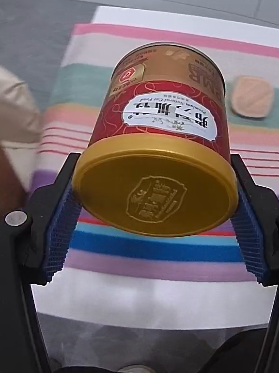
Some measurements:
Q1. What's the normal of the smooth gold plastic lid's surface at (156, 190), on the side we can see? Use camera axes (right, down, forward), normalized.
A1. x=-0.14, y=0.81, z=-0.57

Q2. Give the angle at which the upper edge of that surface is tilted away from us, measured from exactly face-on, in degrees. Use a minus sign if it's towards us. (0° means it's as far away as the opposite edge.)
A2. -55

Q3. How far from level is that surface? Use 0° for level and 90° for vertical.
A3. 79 degrees

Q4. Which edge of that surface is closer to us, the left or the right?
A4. right

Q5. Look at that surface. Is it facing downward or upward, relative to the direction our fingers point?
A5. down

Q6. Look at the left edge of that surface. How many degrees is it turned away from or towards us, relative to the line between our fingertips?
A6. away by 7 degrees

